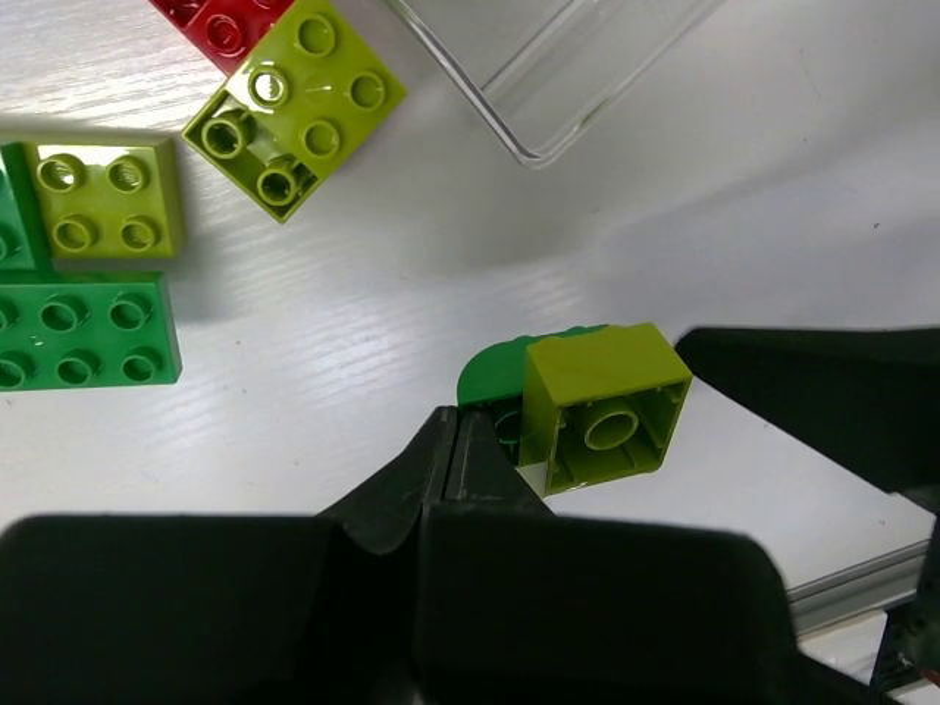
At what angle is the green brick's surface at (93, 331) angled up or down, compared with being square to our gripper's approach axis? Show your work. Normal (right, down, forward): (0.23, 0.45, -0.86)
Fingers: (0.01, -0.77, 0.64)
Result: up by 23°
